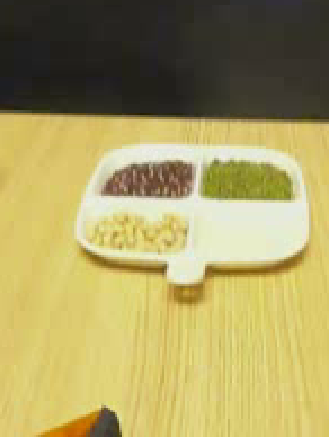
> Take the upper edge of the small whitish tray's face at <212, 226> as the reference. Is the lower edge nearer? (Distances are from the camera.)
Yes.
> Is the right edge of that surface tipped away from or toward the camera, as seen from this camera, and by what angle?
2 degrees toward.
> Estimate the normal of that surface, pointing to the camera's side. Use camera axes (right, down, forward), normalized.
x=-0.06, y=-0.82, z=-0.57
